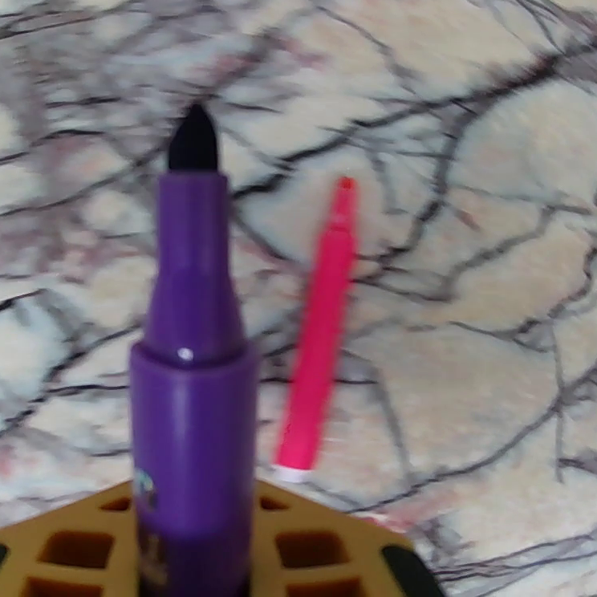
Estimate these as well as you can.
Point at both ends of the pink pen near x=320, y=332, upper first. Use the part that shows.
x=344, y=177 and x=288, y=482

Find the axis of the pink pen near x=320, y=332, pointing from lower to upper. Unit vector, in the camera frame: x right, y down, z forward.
(0.17, -0.96, 0.21)

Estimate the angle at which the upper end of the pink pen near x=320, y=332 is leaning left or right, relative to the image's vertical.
10° right

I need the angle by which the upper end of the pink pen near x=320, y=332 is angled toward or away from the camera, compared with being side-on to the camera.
10° away

